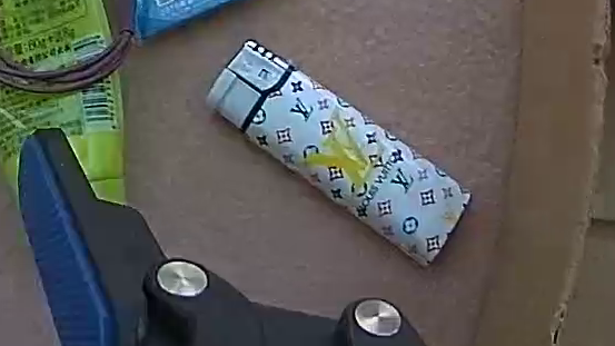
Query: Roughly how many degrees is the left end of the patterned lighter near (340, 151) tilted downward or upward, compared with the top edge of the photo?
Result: 38 degrees upward
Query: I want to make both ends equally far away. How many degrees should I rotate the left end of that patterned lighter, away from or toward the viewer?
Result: turn it 1 degree away from the viewer
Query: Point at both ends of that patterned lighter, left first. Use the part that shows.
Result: (226, 66) and (449, 239)
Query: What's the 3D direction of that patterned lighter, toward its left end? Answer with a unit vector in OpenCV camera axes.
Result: x=-0.80, y=-0.60, z=0.01
